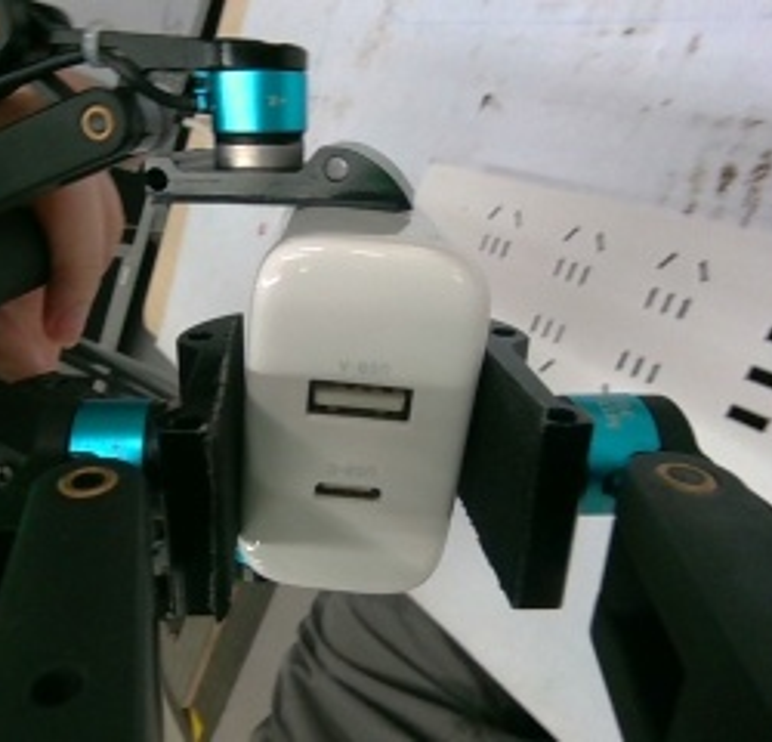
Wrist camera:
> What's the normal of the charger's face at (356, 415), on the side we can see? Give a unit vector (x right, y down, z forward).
[0.11, 0.32, -0.94]
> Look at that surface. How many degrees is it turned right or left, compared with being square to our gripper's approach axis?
Left by 3°.
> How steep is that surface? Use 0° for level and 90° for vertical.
56°.
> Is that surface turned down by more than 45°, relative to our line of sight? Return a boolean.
False
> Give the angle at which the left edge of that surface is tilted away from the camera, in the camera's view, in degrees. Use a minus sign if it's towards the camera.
-4
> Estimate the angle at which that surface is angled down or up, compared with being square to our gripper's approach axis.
Down by 1°.
